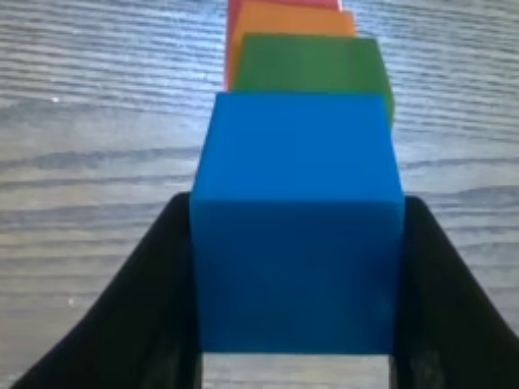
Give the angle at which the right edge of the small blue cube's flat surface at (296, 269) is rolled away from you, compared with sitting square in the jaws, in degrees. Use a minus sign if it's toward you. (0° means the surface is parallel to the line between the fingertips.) 1
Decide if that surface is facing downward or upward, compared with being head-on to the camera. Down.
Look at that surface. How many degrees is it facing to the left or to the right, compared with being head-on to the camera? 0°.
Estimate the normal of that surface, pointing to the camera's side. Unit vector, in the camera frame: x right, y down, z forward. [-0.05, 0.51, -0.86]
